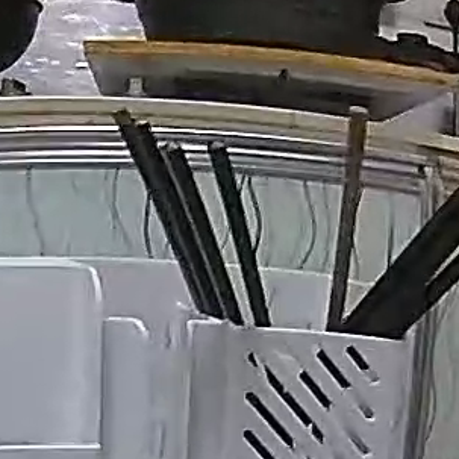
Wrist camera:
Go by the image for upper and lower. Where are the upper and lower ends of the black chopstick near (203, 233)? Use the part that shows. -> (169, 143) and (235, 325)
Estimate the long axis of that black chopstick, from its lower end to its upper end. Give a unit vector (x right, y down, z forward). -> [-0.28, -0.95, -0.16]
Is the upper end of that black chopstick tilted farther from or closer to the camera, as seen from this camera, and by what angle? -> 9 degrees closer to the camera.
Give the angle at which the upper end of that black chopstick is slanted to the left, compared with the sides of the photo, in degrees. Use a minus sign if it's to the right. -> 20
